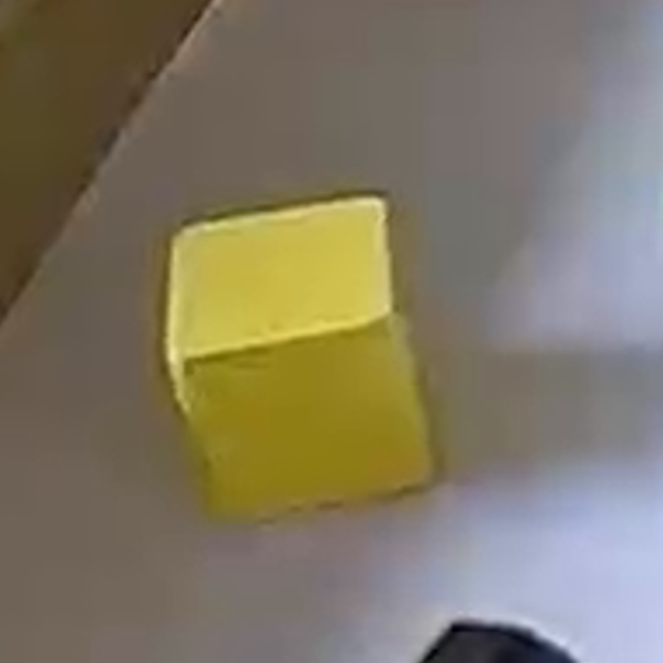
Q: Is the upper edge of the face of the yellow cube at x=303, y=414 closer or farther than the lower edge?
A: Closer.
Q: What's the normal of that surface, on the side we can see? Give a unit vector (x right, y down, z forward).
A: [-0.03, 0.47, -0.88]
